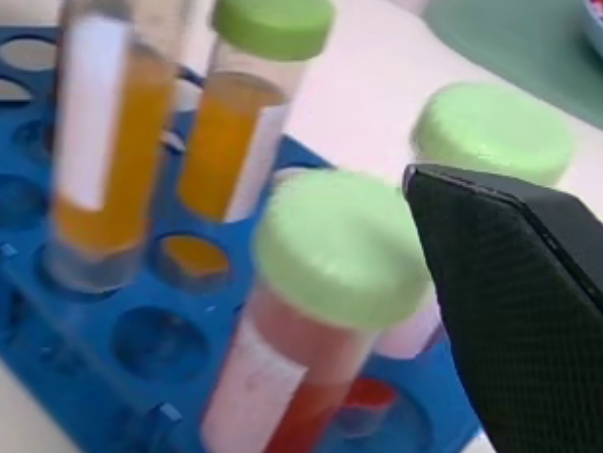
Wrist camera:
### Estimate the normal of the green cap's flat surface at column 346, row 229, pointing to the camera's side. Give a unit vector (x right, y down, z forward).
[0.22, -0.62, -0.75]

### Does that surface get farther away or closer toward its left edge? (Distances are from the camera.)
closer

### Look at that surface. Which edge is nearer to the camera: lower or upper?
lower

